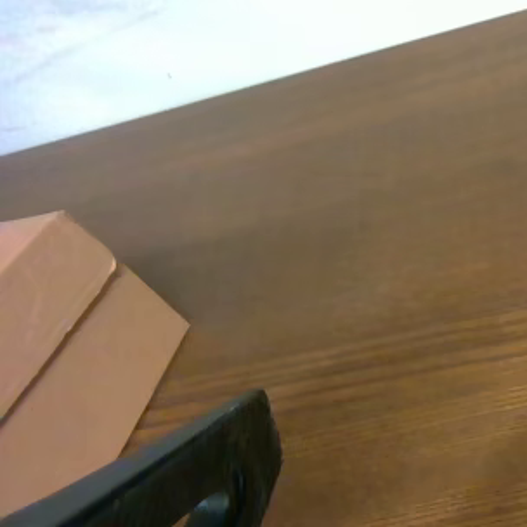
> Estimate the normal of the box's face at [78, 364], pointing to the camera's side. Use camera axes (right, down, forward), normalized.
[0.84, -0.10, -0.53]
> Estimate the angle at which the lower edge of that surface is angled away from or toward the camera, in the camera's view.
3° toward the camera
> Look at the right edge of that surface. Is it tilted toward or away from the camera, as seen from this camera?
away from the camera
